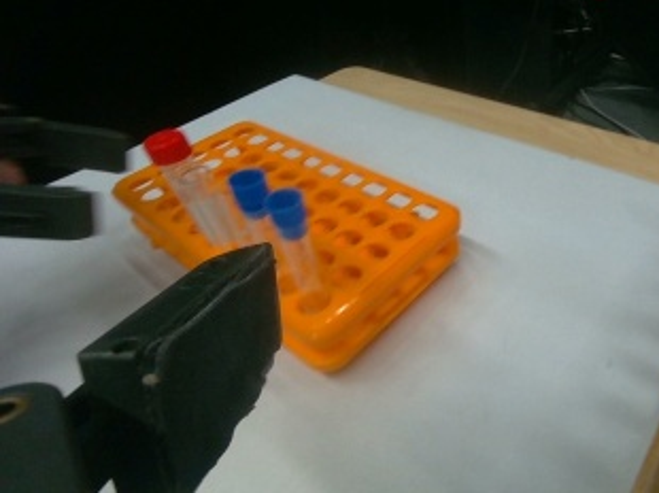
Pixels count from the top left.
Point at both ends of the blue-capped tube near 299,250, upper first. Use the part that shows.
279,189 and 318,310
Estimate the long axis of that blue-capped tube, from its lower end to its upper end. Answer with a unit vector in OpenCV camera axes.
[-0.17, -0.70, -0.69]
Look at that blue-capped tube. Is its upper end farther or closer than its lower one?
Closer.
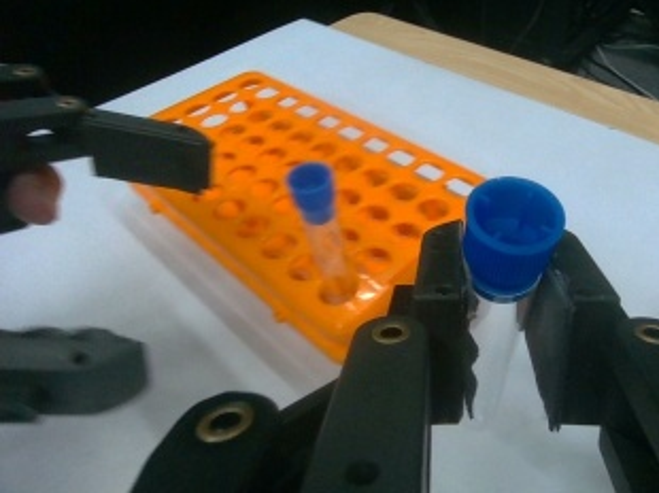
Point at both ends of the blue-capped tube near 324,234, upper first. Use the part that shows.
305,163 and 342,303
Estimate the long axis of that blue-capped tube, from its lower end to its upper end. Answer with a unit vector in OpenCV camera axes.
[-0.15, -0.60, -0.78]
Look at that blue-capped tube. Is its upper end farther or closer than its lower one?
Closer.
